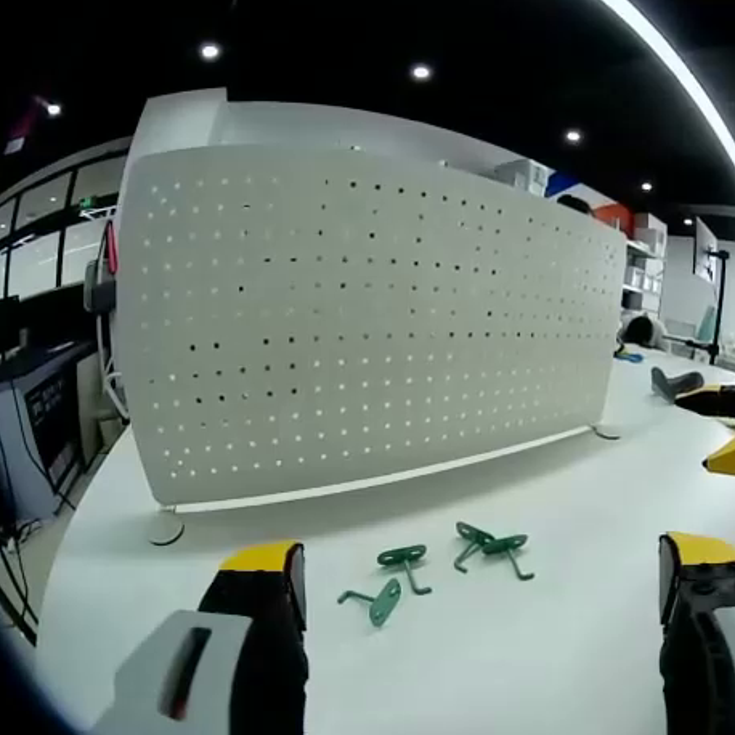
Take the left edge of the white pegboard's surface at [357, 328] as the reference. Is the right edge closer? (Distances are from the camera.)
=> No
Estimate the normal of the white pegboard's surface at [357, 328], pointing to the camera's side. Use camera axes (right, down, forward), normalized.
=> (0.28, 0.24, -0.93)
